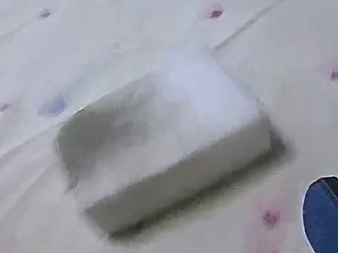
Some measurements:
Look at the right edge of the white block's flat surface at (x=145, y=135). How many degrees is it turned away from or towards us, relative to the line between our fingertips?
towards us by 20°
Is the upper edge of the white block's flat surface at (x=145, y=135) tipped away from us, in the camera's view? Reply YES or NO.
YES
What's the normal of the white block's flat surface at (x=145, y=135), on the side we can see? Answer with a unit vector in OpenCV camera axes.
x=-0.26, y=-0.52, z=-0.82
